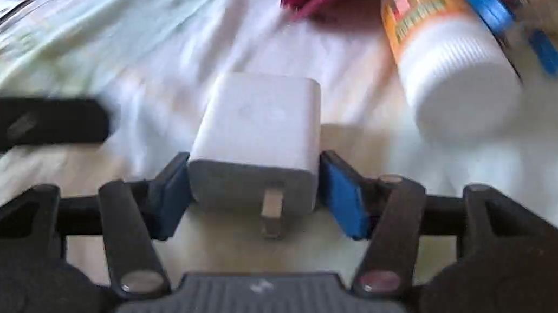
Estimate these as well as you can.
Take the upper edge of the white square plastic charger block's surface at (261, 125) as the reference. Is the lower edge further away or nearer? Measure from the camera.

Nearer.

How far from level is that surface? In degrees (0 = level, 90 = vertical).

2°.

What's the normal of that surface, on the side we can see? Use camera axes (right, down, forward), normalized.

[0.01, -0.67, -0.75]

